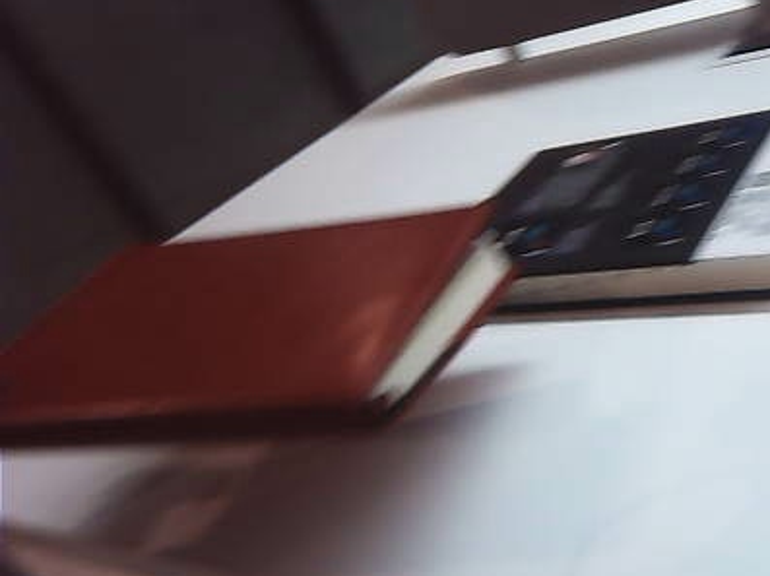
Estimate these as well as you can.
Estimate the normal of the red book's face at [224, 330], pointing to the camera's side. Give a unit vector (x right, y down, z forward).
(-0.40, -0.81, -0.43)
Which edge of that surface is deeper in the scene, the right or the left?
Left.
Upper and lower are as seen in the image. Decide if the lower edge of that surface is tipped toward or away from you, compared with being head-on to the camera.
Toward.
